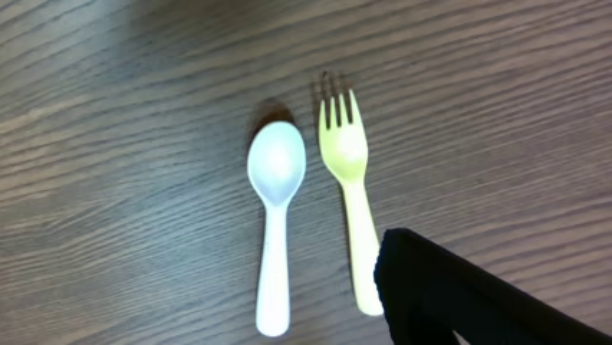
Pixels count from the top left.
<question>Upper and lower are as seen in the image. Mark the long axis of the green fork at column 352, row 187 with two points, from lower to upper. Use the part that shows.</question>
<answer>column 373, row 315 and column 333, row 73</answer>
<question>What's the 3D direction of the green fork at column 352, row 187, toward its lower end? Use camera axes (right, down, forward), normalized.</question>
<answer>[0.14, 0.86, 0.49]</answer>
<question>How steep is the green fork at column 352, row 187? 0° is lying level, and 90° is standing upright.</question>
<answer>2 degrees</answer>
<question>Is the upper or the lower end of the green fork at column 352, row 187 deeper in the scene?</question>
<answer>lower</answer>
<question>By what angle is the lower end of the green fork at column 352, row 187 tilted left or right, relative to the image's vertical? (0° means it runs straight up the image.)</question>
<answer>right by 9 degrees</answer>
